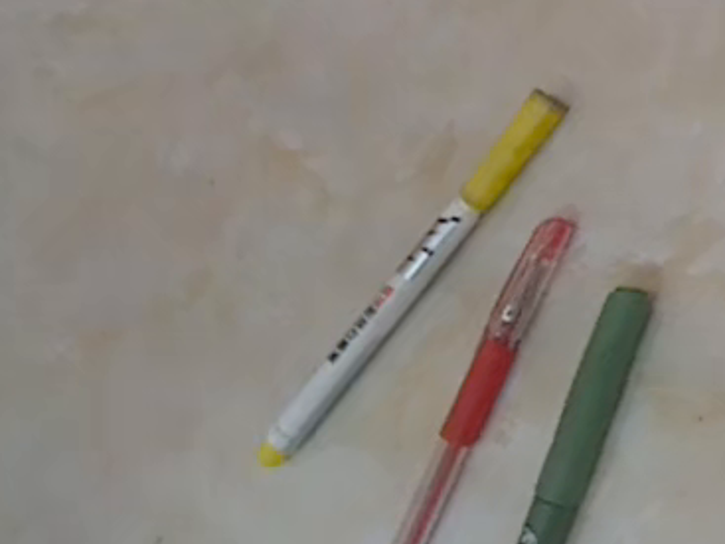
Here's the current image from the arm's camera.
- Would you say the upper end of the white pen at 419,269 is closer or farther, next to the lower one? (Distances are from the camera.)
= closer
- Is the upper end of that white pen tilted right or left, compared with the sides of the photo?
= right
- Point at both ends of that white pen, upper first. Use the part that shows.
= 555,97 and 262,465
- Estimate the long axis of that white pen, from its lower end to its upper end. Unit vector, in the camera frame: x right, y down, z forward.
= (0.54, -0.73, -0.43)
